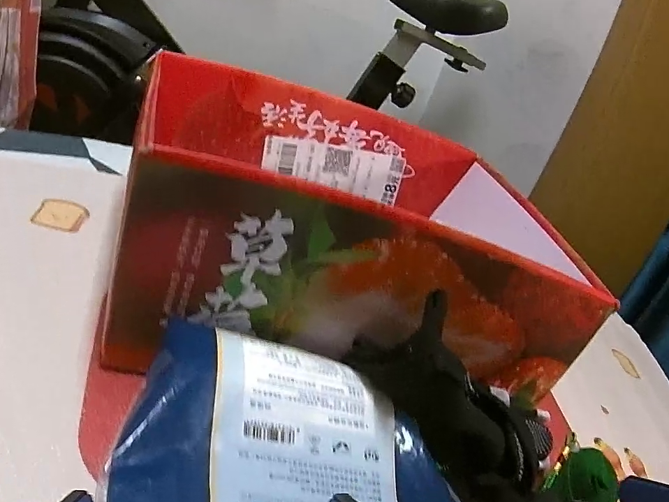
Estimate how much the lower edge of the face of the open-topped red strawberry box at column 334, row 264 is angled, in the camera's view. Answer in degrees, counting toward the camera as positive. -34
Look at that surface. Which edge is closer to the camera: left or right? Left.
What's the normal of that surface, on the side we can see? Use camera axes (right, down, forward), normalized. (0.22, 0.53, -0.82)
